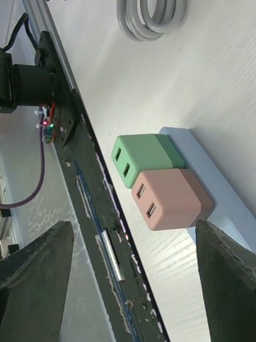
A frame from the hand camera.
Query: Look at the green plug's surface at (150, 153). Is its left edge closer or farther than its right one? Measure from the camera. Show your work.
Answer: Normal (right, down, forward): [0.27, -0.70, -0.67]
Result: closer
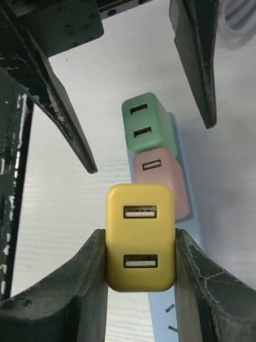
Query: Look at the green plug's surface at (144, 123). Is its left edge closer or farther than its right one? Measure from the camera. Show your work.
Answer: Normal (right, down, forward): [-0.36, -0.31, -0.88]
Result: farther
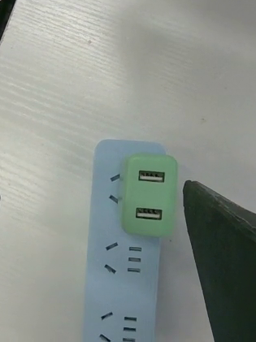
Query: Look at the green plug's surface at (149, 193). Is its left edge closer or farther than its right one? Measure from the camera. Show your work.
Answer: Normal (right, down, forward): [0.08, 0.00, -1.00]
Result: closer
